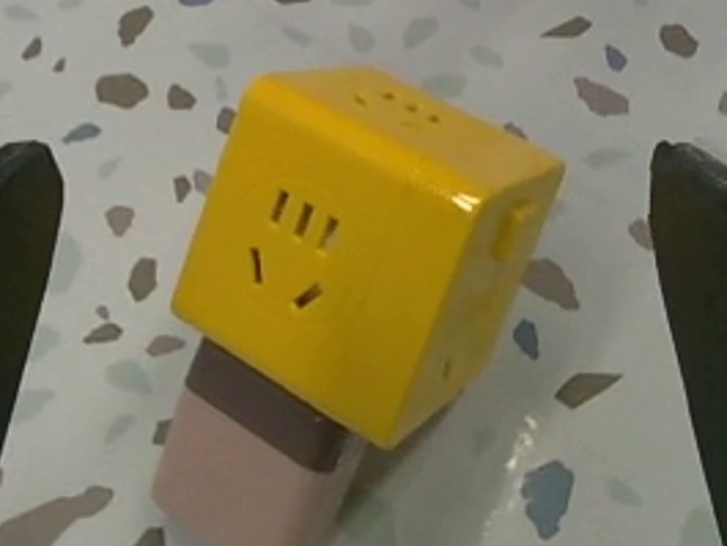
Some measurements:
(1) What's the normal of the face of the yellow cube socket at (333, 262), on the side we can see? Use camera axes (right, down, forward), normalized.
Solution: (-0.44, 0.21, -0.87)
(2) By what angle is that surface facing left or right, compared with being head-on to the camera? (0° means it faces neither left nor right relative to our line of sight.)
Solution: Left by 28 degrees.
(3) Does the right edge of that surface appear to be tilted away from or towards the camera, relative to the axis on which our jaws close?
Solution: Towards.
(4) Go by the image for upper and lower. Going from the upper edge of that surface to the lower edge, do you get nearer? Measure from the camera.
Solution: No.
